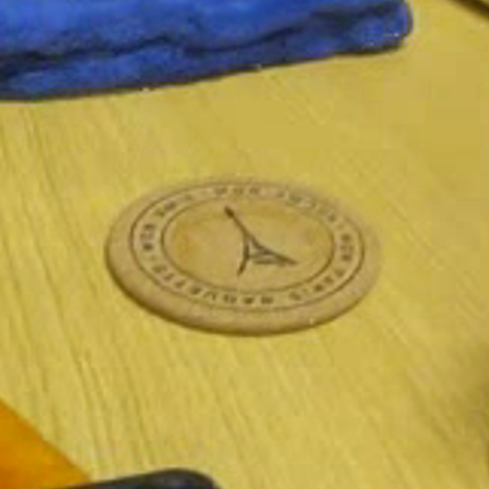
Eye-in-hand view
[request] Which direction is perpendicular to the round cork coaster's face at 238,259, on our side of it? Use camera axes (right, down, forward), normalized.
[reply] (0.15, -0.80, -0.58)
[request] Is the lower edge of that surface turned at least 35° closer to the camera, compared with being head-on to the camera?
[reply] yes
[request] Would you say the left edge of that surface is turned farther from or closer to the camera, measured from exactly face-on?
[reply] closer
